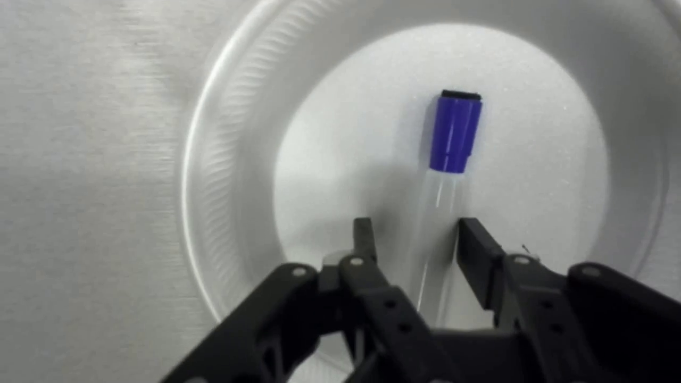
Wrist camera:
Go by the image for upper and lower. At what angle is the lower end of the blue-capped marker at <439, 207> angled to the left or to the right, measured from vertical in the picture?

10 degrees to the left

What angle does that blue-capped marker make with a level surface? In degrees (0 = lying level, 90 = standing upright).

3 degrees

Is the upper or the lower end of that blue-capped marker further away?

the lower end

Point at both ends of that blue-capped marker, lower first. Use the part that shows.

<418, 322> and <459, 91>

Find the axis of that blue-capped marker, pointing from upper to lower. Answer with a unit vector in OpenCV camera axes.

x=-0.08, y=0.94, z=0.33

